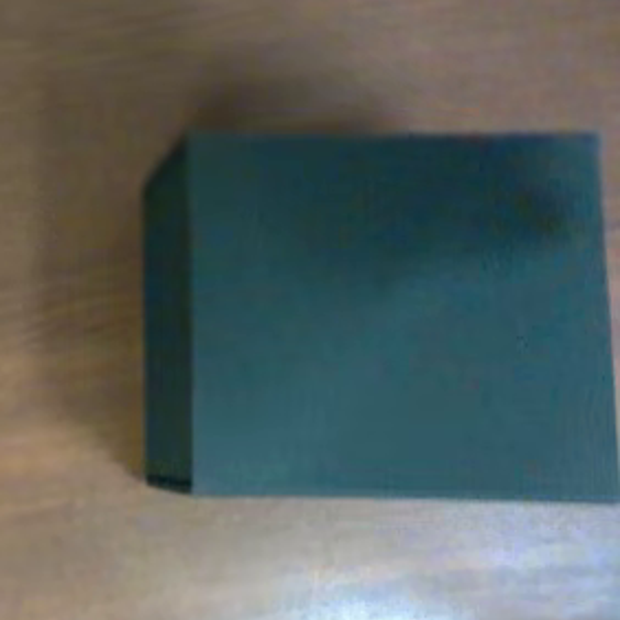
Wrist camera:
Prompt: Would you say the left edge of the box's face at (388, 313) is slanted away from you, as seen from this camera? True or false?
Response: false

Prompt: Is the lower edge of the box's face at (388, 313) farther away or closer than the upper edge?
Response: closer

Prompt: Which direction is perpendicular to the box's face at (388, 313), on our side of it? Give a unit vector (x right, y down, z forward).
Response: x=0.45, y=-0.16, z=-0.88

